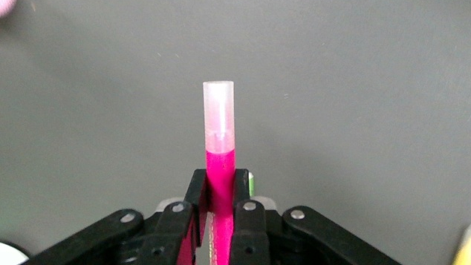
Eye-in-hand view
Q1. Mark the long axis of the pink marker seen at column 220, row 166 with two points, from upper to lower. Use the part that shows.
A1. column 219, row 81 and column 222, row 264

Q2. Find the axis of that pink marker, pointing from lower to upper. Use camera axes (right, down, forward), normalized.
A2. (-0.01, -0.97, -0.23)

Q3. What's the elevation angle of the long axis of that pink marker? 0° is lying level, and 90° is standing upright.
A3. 3°

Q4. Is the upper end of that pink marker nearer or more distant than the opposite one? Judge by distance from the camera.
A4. nearer

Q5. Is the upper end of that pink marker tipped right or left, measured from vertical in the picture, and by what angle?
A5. left by 1°

